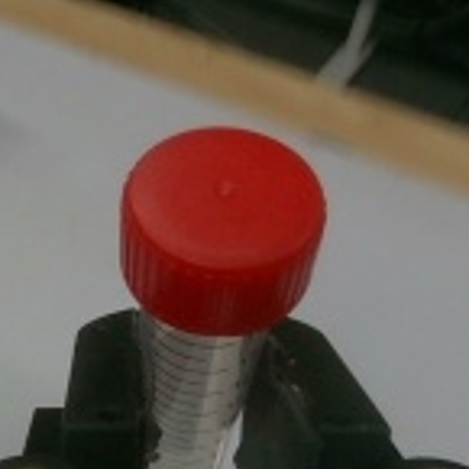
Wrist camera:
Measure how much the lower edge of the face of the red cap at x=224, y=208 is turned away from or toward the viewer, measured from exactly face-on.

toward by 40°

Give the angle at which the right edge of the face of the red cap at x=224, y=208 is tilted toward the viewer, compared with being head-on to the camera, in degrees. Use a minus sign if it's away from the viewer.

-6

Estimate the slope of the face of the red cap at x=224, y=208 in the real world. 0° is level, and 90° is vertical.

12°

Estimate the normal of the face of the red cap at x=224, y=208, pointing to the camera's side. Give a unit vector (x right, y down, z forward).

x=0.09, y=-0.61, z=-0.79

